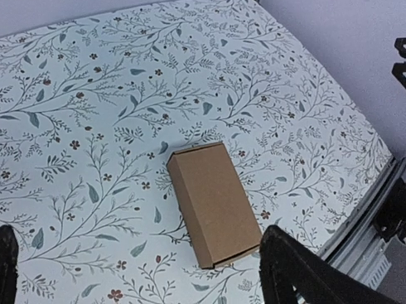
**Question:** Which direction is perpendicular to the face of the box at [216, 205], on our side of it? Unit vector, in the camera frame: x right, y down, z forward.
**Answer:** [0.31, -0.45, -0.84]

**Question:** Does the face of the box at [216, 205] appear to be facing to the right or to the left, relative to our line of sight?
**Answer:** To the right

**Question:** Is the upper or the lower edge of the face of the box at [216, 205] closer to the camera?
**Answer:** The lower edge

